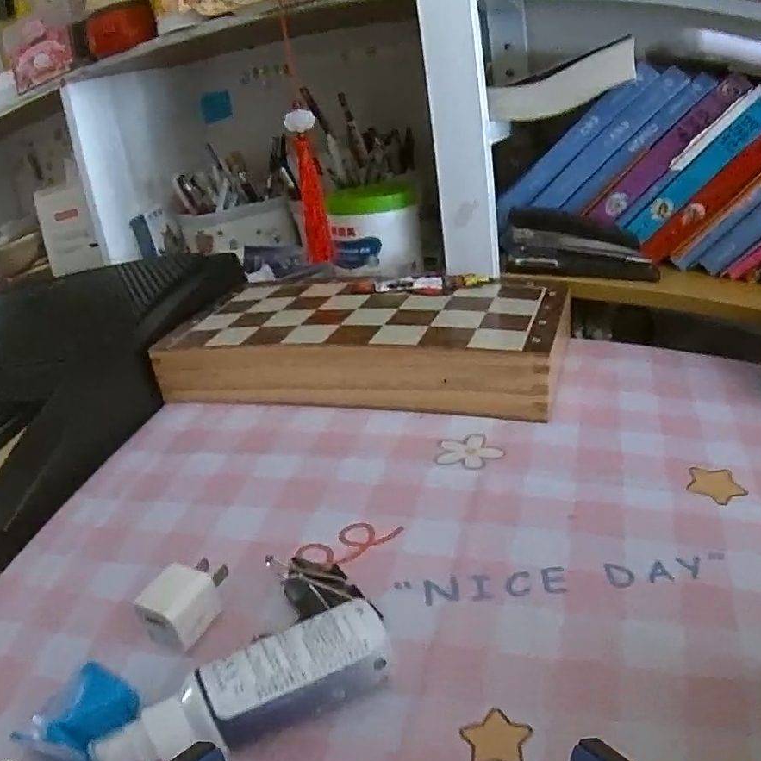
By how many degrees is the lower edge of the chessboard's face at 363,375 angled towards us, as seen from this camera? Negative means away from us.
-21
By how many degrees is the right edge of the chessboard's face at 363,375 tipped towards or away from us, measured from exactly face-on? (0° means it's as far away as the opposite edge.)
Towards us by 22°
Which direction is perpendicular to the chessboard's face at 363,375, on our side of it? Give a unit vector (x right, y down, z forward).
x=-0.34, y=0.35, z=-0.88
